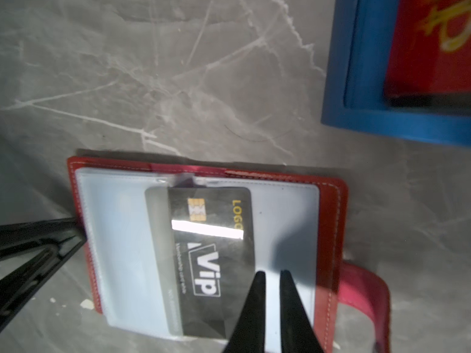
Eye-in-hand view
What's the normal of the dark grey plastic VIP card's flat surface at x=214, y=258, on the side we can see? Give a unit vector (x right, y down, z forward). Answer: (-0.26, 0.27, -0.93)
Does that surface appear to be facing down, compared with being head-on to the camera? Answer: Yes
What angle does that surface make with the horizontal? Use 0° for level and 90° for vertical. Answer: 5°
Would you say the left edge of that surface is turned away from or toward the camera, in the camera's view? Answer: Away
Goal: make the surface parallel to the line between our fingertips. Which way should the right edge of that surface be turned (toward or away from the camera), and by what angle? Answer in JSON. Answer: {"turn": "away", "degrees": 7}
